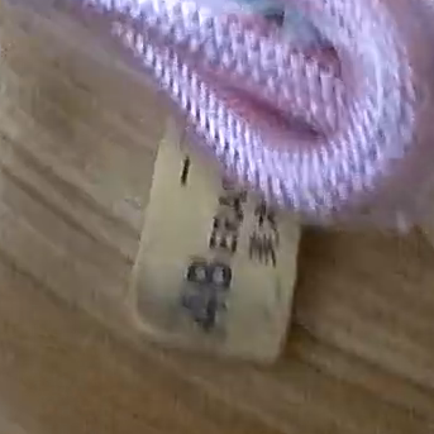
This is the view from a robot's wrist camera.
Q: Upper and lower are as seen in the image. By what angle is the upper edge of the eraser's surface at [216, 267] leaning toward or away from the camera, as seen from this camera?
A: 0°
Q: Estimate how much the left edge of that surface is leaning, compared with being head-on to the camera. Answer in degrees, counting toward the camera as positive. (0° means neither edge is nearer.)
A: -8
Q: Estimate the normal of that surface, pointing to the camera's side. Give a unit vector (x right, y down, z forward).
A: x=-0.13, y=-0.07, z=-0.99
